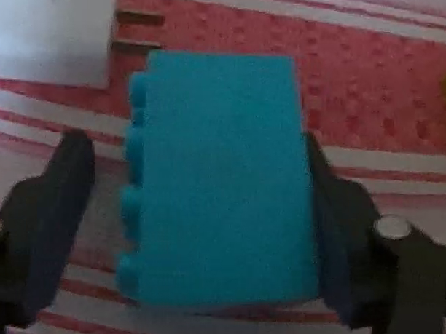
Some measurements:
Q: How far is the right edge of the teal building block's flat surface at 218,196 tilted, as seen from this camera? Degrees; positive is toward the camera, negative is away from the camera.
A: -7
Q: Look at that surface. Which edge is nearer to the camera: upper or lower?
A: lower
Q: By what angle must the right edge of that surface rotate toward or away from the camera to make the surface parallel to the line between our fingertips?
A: turn it 3° toward the camera
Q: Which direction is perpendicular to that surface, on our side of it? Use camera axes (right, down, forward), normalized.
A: (0.13, -0.35, -0.93)
